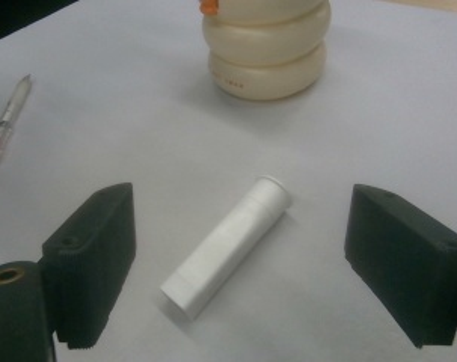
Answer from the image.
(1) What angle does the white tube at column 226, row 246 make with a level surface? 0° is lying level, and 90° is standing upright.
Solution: 3 deg
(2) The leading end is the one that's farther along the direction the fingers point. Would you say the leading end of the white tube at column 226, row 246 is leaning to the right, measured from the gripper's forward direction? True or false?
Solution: true
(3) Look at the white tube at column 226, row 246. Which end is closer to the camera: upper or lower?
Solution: lower
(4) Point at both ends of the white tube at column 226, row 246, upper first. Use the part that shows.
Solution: column 281, row 184 and column 168, row 312
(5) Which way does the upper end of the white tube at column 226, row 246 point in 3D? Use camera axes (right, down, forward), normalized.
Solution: (0.64, -0.65, 0.40)
